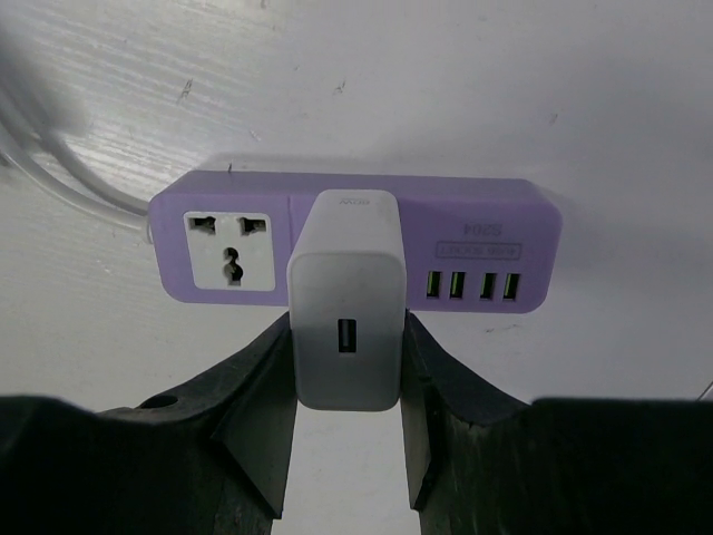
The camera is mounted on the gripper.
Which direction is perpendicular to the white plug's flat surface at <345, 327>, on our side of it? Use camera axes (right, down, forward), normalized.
(-0.02, 0.43, -0.90)
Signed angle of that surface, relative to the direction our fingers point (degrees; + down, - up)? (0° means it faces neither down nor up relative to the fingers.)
-25
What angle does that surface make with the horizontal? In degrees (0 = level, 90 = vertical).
2 degrees
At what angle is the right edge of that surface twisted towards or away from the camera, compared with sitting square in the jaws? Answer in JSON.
{"direction": "away", "degrees": 1}
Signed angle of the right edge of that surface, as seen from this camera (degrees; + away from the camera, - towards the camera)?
-3
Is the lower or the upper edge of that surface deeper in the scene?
lower
